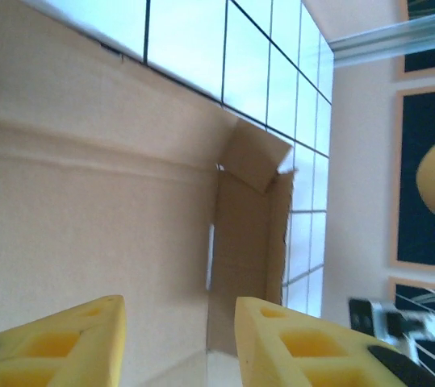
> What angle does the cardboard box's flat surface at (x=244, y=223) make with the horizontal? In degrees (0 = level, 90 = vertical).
88 deg
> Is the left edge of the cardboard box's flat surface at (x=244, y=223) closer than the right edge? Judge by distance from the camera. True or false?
false
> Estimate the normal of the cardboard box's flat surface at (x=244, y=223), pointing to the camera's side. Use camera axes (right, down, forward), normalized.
(-0.54, -0.09, -0.84)
